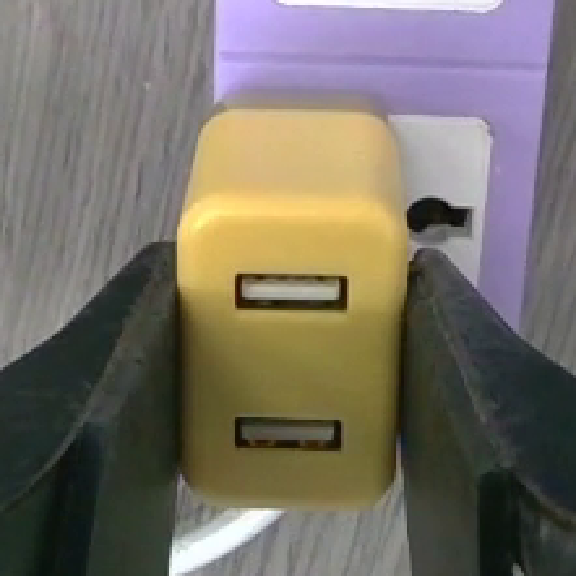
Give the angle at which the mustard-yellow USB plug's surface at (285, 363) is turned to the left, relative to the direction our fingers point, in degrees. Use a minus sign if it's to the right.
0

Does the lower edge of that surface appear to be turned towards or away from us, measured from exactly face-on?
away

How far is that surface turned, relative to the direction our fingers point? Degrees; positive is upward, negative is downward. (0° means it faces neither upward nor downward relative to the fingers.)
36

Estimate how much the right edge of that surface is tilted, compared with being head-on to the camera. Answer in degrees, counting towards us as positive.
1

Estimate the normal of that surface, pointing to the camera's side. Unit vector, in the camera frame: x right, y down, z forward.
[-0.01, 0.37, -0.93]

